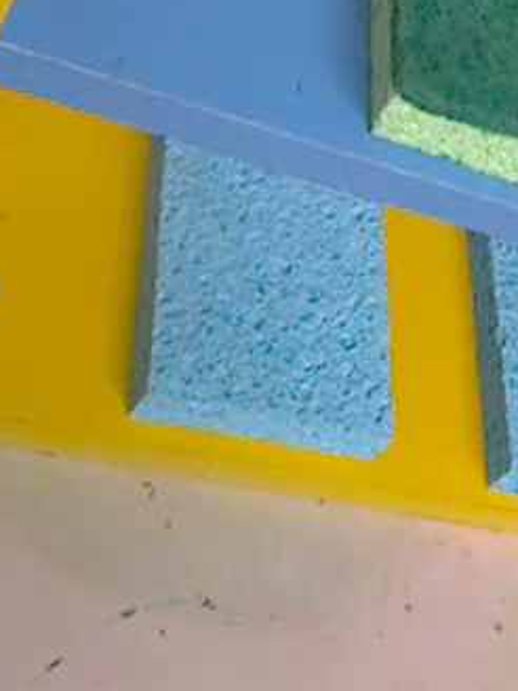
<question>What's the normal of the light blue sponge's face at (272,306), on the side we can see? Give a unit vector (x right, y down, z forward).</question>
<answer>x=0.38, y=-0.48, z=-0.79</answer>
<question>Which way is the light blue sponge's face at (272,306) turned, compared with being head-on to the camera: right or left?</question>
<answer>Right.</answer>
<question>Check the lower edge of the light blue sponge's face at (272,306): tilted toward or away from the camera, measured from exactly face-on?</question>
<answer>Toward the camera.</answer>
